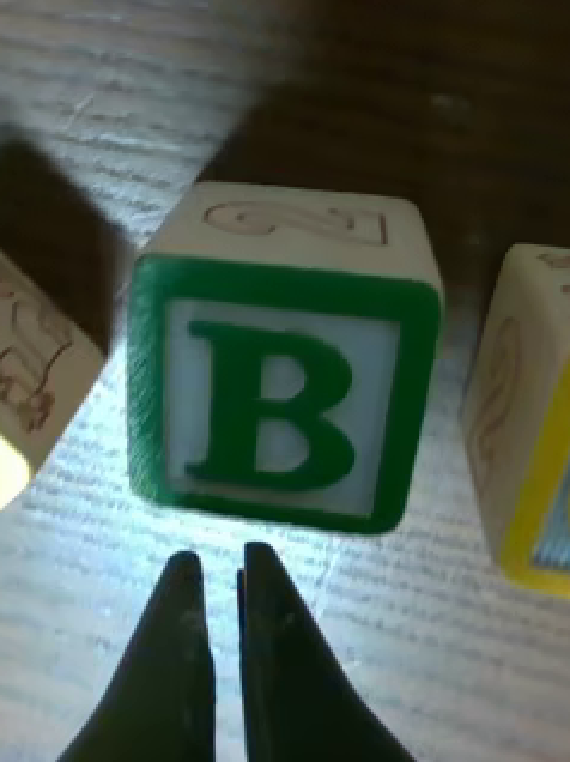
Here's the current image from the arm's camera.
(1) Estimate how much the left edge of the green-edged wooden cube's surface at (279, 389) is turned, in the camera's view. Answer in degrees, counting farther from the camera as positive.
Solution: 4
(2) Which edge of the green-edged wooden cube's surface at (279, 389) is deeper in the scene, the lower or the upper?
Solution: lower
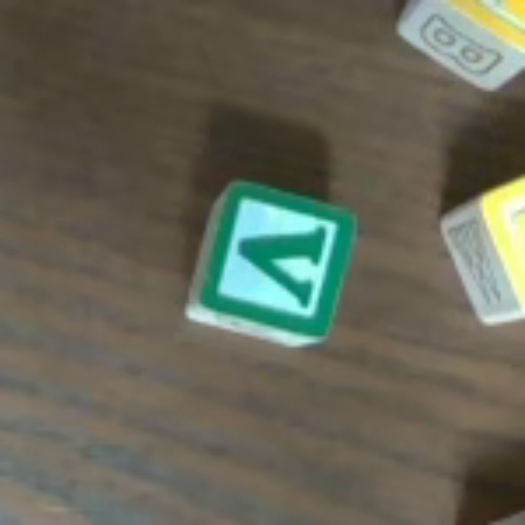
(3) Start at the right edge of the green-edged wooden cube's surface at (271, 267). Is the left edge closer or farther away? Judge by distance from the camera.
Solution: closer
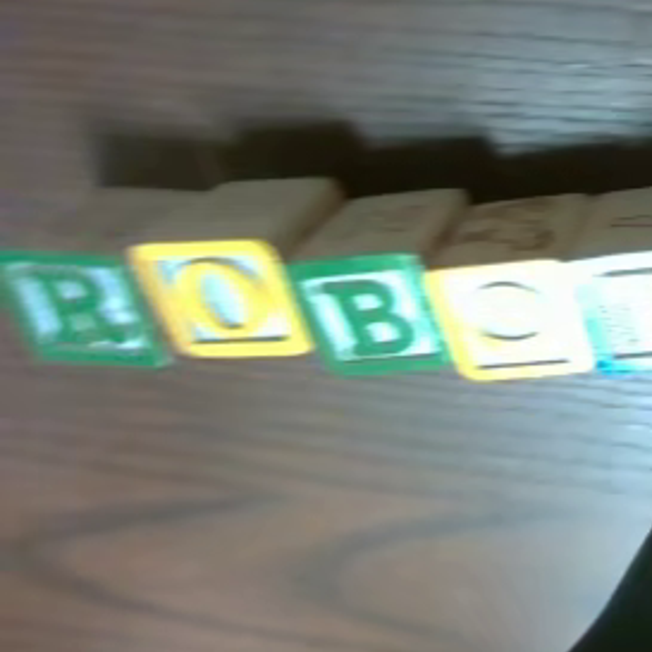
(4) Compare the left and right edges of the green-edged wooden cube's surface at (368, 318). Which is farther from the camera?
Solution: left
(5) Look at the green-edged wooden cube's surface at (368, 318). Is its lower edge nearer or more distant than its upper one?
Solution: more distant
